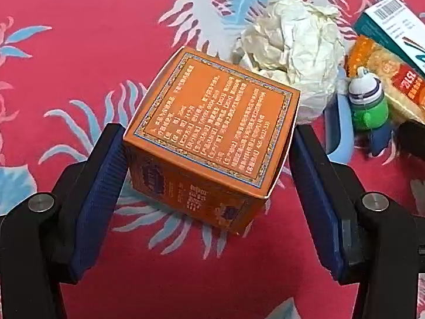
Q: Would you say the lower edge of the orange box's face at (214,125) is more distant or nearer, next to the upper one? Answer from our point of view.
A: Nearer.
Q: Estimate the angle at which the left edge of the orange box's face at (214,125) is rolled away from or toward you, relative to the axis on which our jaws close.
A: 6° toward me.
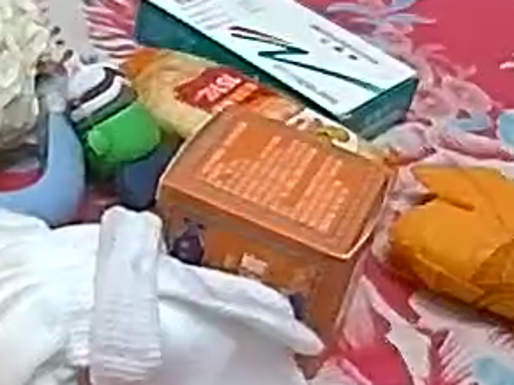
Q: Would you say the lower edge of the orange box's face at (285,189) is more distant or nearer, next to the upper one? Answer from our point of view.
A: Nearer.
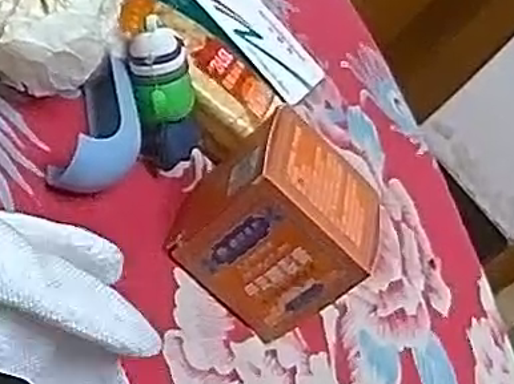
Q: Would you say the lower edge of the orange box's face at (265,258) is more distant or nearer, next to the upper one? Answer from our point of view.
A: More distant.
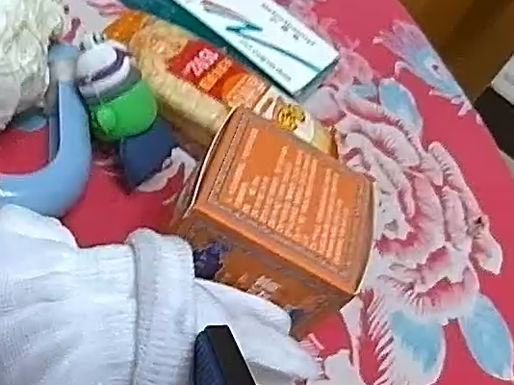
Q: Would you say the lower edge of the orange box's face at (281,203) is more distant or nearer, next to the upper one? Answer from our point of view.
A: Nearer.
